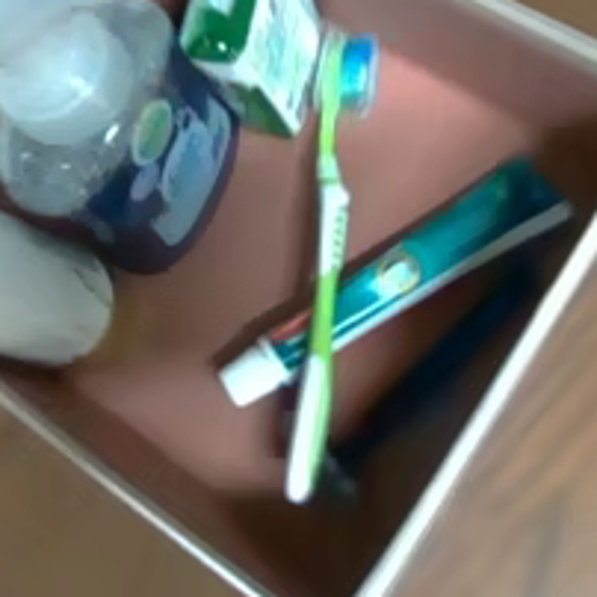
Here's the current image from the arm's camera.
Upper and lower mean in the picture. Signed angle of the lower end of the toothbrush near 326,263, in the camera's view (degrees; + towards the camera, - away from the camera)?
22
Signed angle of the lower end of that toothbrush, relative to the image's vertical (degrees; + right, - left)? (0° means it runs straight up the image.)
-4
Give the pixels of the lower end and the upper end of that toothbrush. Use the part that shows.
309,502 and 342,31
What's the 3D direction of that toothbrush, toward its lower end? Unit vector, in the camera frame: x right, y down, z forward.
x=-0.08, y=0.94, z=-0.32
